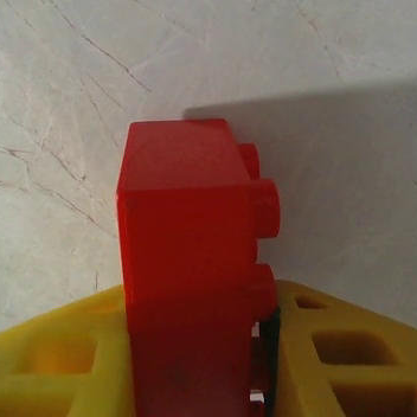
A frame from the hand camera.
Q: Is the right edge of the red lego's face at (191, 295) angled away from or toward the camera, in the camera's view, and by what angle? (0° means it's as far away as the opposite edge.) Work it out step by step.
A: Normal (right, down, forward): x=0.08, y=0.46, z=-0.88
Result: 4 degrees away.
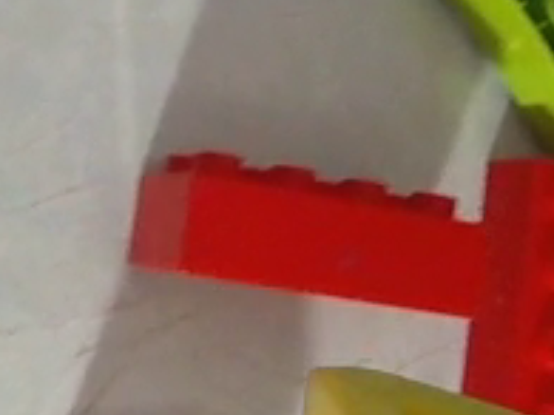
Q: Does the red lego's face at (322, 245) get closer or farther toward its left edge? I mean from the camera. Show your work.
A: Normal (right, down, forward): x=0.43, y=0.00, z=-0.90
Result: Closer.
